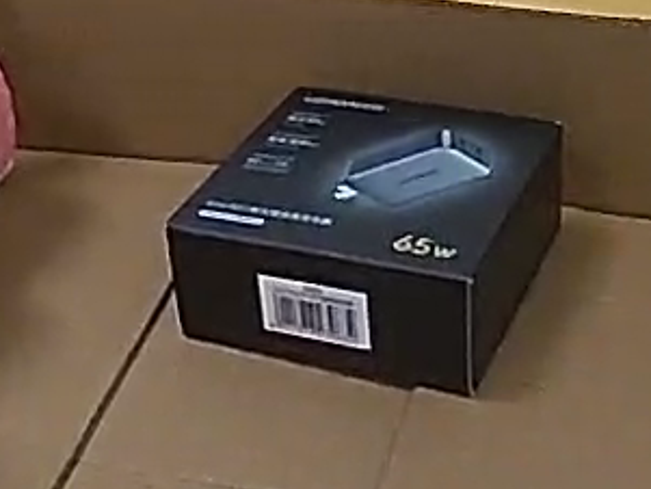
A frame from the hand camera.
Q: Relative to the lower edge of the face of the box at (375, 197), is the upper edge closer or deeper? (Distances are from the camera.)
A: Deeper.
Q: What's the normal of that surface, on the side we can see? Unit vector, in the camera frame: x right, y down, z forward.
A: (-0.08, -0.82, -0.57)
